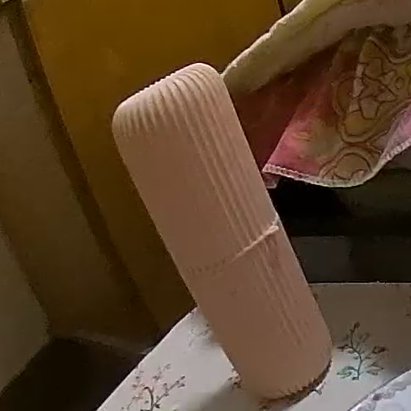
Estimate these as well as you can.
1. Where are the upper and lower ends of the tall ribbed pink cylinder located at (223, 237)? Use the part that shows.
(157, 80) and (302, 393)
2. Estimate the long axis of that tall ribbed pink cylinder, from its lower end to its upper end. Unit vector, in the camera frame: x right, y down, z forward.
[-0.44, -0.86, -0.26]
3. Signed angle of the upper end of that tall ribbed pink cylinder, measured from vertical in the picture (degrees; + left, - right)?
25
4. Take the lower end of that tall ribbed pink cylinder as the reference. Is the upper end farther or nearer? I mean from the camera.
Nearer.
